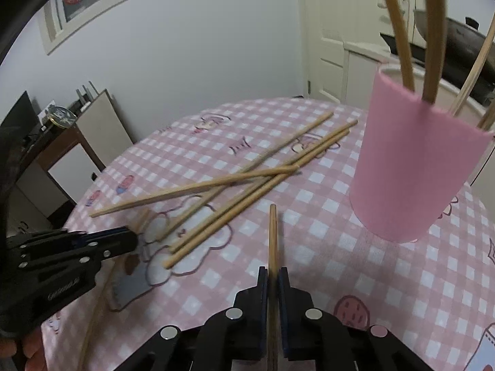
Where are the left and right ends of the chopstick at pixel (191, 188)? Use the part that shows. (89, 217) and (296, 167)
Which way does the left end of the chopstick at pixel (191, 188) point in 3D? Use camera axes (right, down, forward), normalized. (-0.98, 0.18, 0.12)
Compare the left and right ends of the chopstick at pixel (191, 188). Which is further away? the left end
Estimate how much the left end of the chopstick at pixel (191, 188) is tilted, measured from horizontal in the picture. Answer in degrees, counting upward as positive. -14
